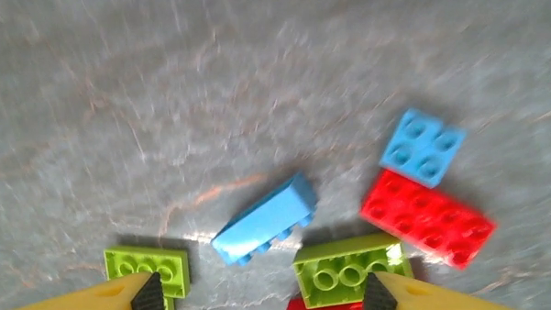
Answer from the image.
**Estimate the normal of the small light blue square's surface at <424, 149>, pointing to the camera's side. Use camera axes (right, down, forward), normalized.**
(-0.23, 0.13, -0.96)

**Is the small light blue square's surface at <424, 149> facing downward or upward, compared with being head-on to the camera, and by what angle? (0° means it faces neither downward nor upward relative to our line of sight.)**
7 degrees downward.

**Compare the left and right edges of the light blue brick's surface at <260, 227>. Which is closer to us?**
The right edge.

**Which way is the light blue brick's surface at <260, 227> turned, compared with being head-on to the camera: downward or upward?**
Downward.

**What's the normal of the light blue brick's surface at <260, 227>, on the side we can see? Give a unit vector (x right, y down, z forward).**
(-0.23, 0.18, -0.96)

